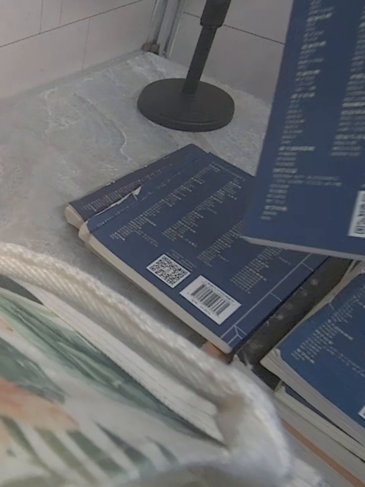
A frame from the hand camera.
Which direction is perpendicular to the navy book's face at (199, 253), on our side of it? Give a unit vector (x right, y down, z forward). [0.29, -0.66, -0.70]
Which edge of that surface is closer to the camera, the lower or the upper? Lower
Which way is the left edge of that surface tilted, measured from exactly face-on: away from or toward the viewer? Toward
